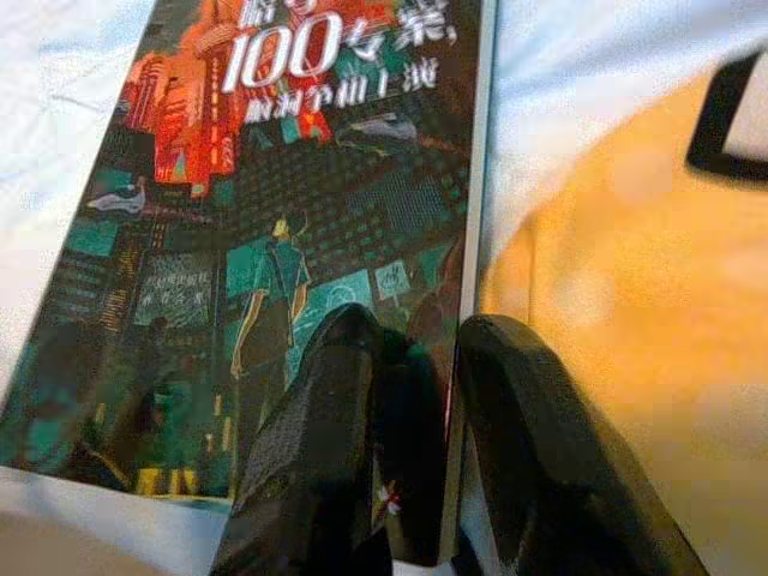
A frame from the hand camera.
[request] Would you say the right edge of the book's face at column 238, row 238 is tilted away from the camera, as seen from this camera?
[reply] No
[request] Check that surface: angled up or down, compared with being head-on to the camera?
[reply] Up
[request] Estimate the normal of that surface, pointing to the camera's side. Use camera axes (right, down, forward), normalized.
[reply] [-0.36, -0.33, -0.87]
